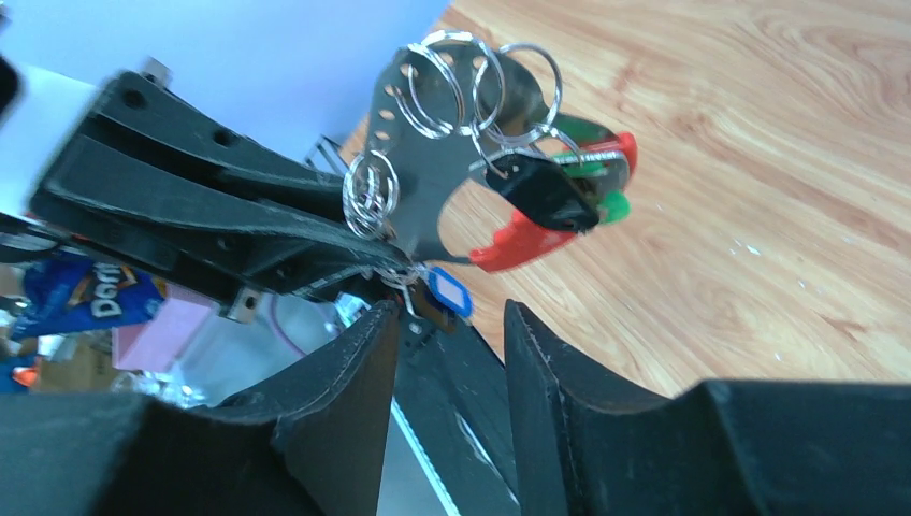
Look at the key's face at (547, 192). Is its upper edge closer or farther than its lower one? closer
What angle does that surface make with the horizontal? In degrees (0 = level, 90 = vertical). 81°
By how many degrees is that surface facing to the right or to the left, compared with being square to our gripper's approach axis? 2° left
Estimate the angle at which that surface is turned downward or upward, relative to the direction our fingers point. 9° down
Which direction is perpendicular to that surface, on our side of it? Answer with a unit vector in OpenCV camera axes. (-0.03, 0.86, -0.51)
